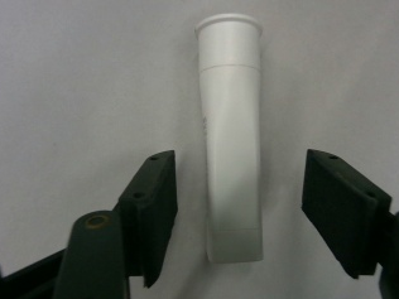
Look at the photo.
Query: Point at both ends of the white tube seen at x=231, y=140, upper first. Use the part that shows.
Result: x=228, y=14 and x=234, y=263
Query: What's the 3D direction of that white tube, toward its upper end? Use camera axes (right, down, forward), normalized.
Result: x=-0.02, y=-1.00, z=0.04
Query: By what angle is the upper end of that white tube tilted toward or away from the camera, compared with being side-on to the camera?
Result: 5 degrees away from the camera
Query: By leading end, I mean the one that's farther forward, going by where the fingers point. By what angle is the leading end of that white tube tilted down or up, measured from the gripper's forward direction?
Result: 71 degrees up
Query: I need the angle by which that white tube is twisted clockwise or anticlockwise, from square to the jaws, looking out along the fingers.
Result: 2 degrees anticlockwise
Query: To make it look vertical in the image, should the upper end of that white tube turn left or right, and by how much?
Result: turn it 2 degrees right
